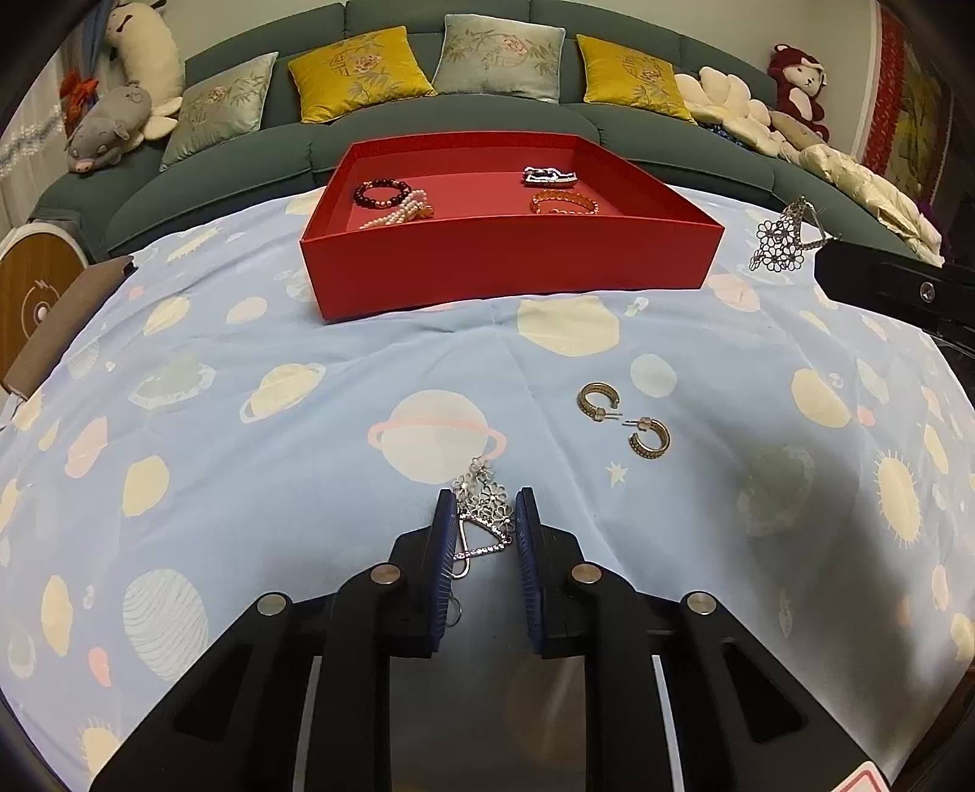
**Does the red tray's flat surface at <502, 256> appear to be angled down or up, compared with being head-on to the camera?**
Down.

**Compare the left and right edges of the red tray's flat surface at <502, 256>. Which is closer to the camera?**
Left.

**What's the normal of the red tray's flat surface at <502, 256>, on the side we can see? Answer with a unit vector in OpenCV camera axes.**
(0.20, 0.77, -0.61)

